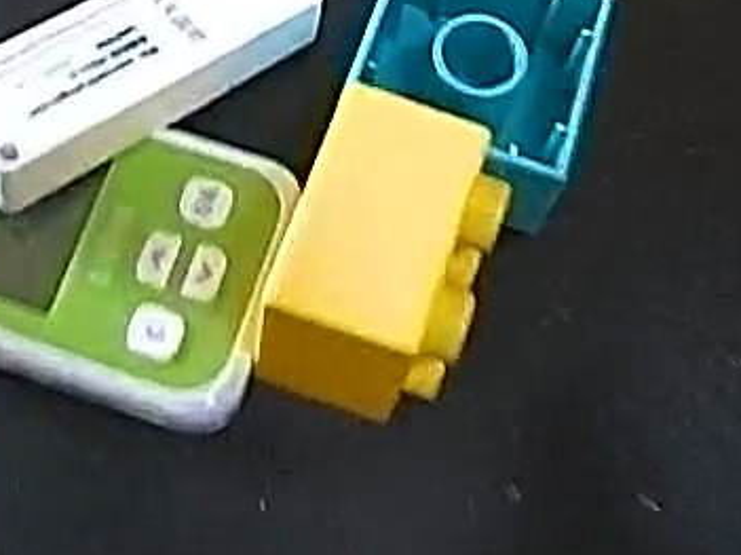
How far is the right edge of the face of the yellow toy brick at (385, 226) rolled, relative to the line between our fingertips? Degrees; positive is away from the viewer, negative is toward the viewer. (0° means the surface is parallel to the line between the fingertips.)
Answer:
6
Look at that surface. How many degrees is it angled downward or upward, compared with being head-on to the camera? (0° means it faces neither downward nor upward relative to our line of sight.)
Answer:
22 degrees upward.
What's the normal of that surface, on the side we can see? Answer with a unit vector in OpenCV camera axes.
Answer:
[0.11, -0.33, -0.94]
